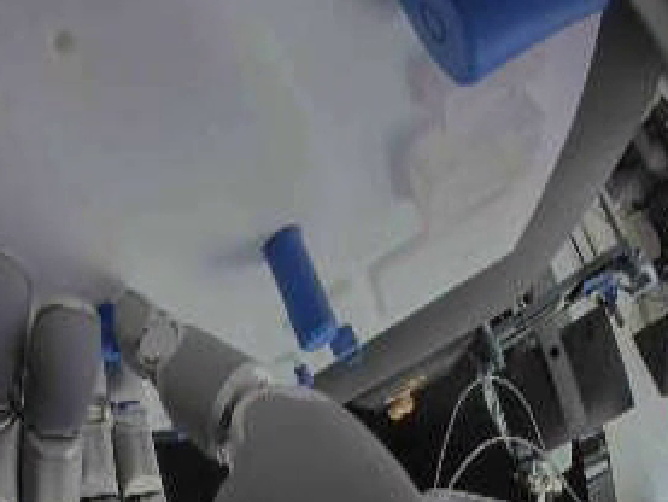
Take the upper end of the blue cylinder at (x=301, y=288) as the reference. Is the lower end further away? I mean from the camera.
nope
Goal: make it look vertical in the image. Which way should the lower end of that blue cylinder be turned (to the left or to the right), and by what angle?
turn it left by 22°
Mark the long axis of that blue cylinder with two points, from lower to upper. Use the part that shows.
(x=323, y=345) and (x=277, y=231)
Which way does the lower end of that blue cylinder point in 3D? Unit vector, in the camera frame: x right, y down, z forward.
(0.43, 0.75, -0.50)
